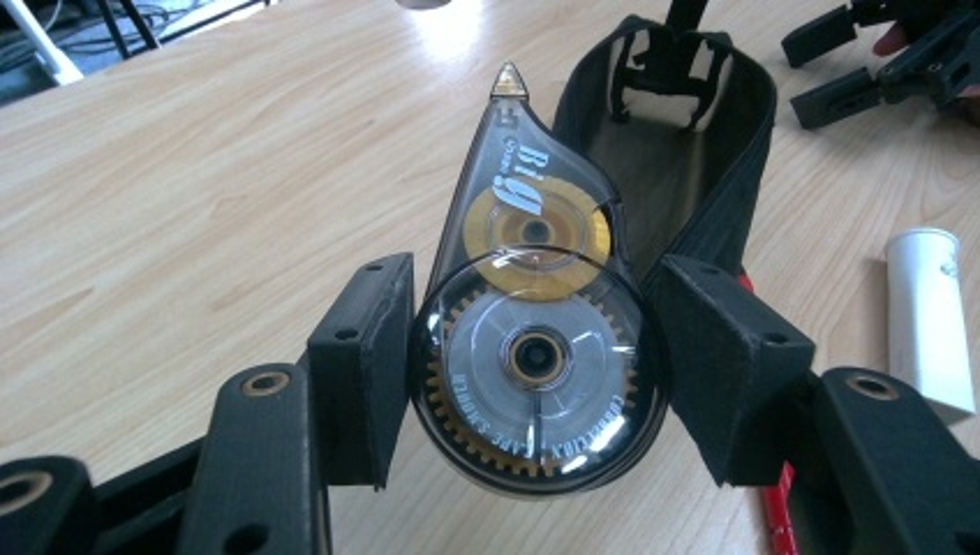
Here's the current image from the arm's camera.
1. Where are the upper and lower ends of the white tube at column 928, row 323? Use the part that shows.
column 914, row 229 and column 944, row 421
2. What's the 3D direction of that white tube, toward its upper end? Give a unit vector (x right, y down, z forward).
(0.35, -0.77, 0.54)
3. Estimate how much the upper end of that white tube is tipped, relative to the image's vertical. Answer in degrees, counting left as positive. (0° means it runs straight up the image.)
9
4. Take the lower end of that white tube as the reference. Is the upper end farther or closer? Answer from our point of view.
Farther
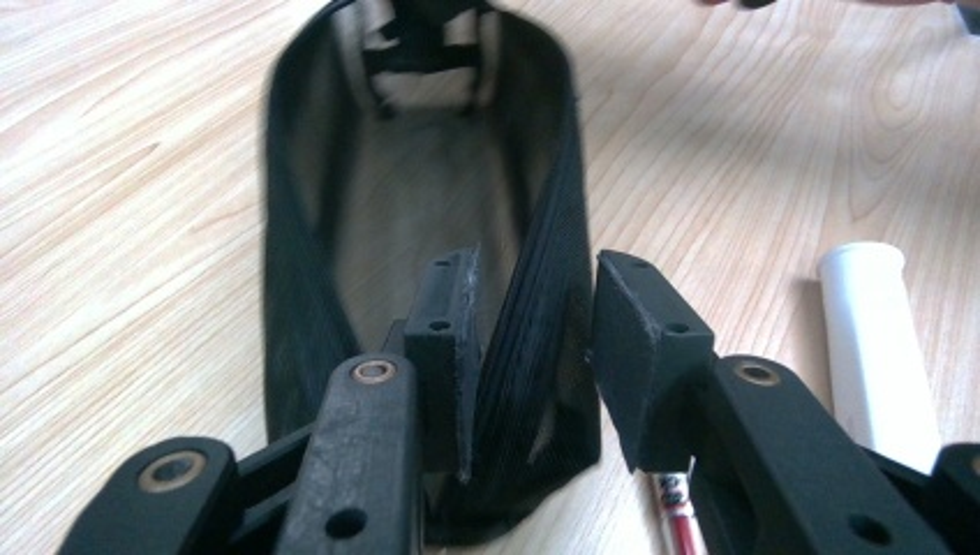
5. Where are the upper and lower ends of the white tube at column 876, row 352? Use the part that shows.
column 860, row 242 and column 894, row 470
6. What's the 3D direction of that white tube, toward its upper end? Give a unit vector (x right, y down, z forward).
(0.24, -0.84, 0.49)
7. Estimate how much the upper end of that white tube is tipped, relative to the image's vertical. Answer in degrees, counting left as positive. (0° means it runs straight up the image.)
9
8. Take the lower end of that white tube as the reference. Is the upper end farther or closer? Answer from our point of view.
Farther
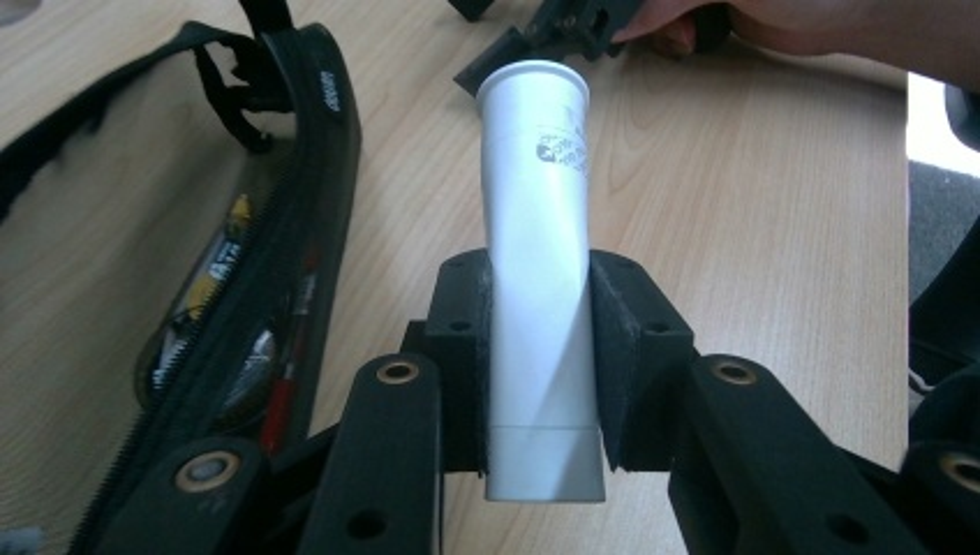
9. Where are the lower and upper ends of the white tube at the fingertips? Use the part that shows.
column 550, row 501 and column 529, row 60
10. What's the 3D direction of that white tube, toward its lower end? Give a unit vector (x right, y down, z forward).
(0.01, 0.94, -0.34)
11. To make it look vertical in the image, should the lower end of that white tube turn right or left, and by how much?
Turn it left by 3 degrees
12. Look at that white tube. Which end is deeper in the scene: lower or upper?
Upper
